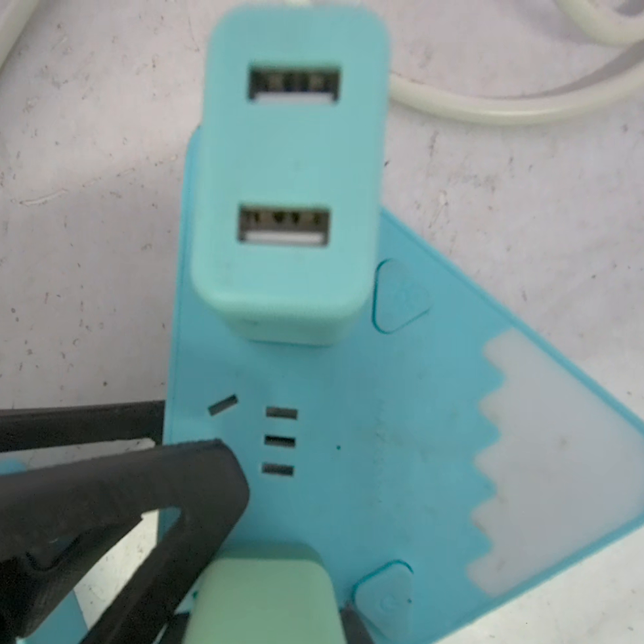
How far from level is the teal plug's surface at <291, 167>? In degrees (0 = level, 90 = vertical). 4°
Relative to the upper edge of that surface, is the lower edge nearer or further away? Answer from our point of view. nearer
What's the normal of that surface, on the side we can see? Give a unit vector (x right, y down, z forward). [0.07, -0.12, -0.99]
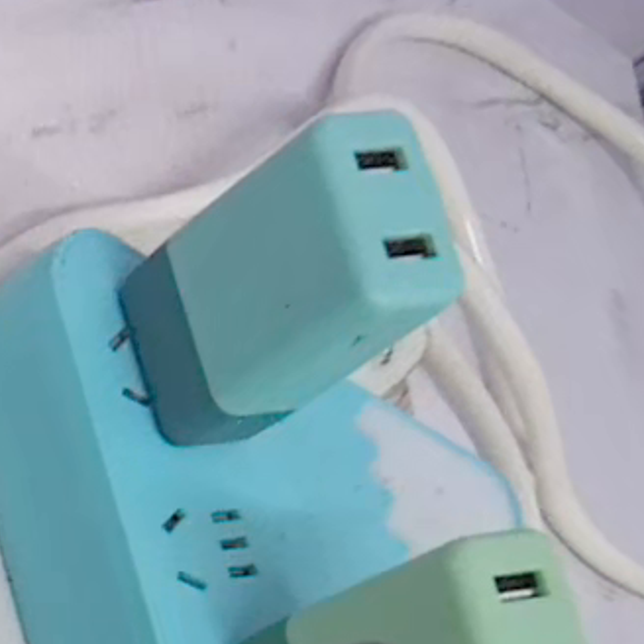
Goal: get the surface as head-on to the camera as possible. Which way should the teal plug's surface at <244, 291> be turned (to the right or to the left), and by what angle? turn it 39° right
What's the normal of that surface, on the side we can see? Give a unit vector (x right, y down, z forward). [-0.60, -0.02, -0.80]
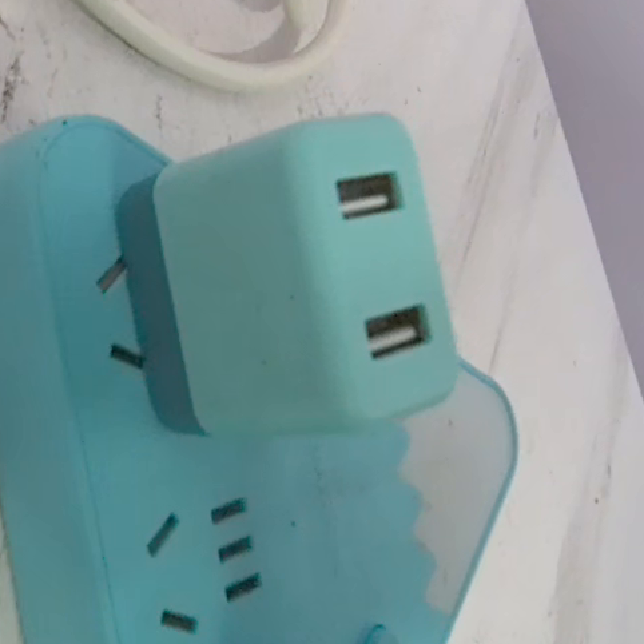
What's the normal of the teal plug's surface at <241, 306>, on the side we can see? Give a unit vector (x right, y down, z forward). [-0.61, 0.19, -0.77]
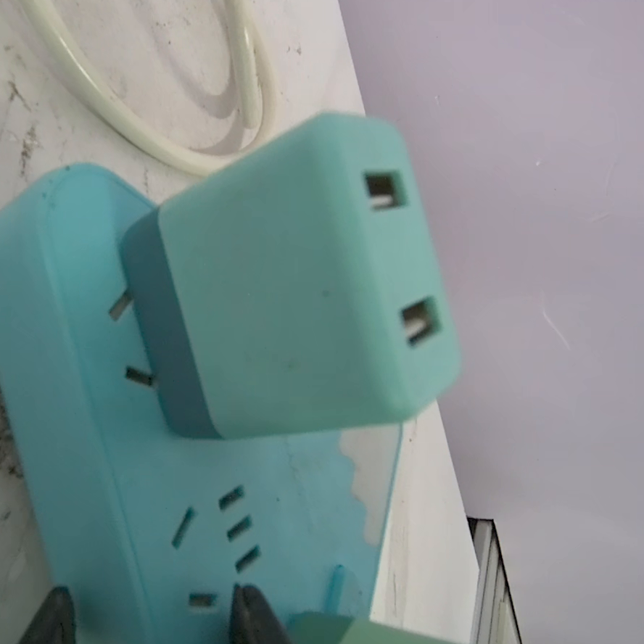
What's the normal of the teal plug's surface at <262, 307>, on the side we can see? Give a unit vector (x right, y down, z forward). [-0.39, 0.19, -0.90]
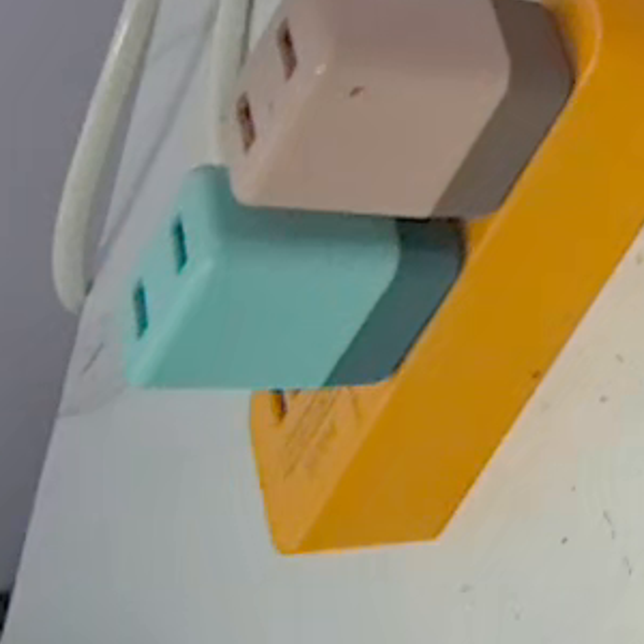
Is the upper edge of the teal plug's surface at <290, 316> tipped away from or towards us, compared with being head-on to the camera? towards
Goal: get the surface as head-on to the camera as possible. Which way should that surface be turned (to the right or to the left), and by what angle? turn it 14° left
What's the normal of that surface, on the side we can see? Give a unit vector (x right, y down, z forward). [0.18, 0.70, -0.69]
